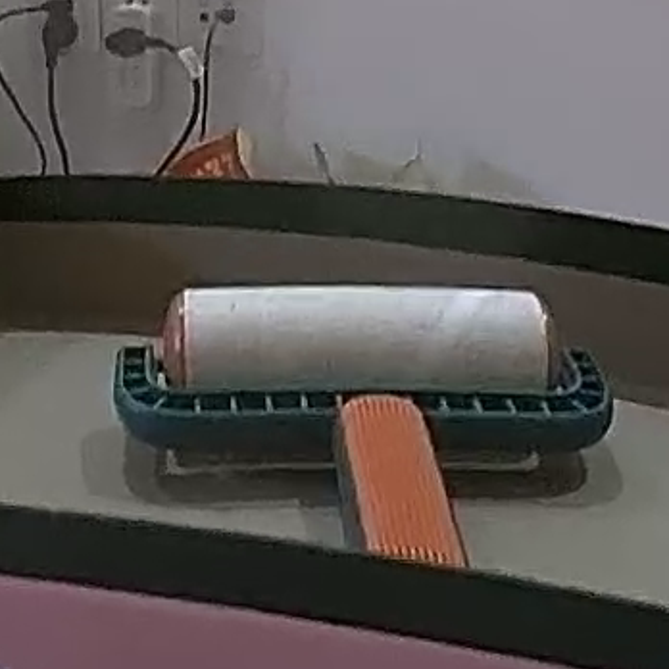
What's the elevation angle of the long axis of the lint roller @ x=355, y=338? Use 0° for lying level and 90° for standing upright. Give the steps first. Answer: Ends: left x=154, y=340; right x=556, y=346
Axis, right to left (right, down, forward): x=-1.00, y=0.00, z=-0.07
Up: x=0.01, y=-0.93, z=-0.36
Result: 1°
